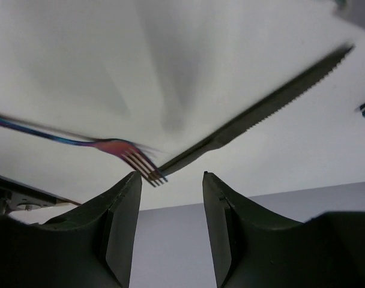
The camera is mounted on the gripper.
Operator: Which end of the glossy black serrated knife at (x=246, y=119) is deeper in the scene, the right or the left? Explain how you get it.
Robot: Ends: left (x=161, y=174); right (x=355, y=48)
Axis, right to left (right, down, forward): (-0.56, 0.42, 0.71)
Result: Left
